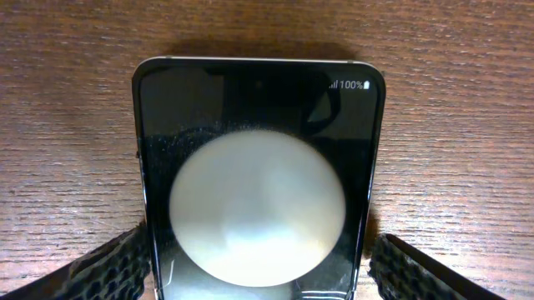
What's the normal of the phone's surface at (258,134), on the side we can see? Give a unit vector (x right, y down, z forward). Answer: (0.01, 0.13, -0.99)
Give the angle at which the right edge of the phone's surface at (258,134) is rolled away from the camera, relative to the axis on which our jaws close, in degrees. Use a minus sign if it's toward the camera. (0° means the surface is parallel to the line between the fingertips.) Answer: 1
